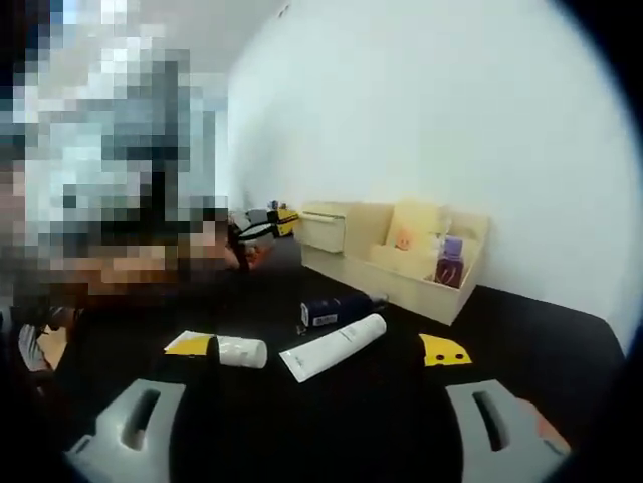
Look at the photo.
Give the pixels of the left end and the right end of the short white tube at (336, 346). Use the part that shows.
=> (287, 369) and (383, 319)
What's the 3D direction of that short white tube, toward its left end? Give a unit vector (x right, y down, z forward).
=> [-0.87, 0.27, -0.42]
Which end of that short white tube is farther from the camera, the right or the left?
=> The right end.
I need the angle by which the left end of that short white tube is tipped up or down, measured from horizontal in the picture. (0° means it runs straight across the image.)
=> 27° down.
